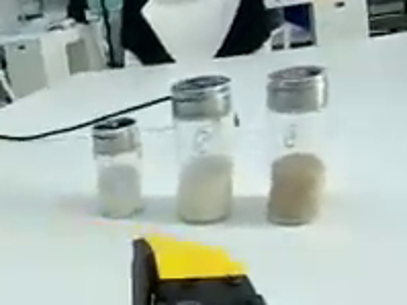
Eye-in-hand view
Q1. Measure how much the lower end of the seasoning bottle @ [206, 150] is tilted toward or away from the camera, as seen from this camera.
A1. 22° away

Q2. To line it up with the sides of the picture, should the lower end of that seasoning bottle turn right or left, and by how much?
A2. turn it 2° left

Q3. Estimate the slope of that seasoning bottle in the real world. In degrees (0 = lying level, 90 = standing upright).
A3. 88°

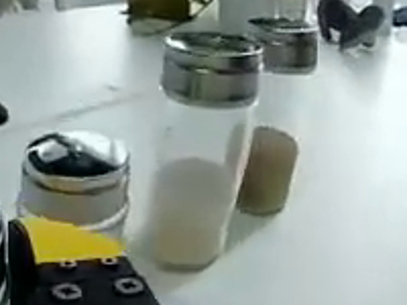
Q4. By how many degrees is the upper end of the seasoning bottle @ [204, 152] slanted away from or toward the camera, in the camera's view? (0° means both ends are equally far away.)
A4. 27° toward

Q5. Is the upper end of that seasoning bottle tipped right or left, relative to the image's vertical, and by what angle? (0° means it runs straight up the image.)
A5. 12° right

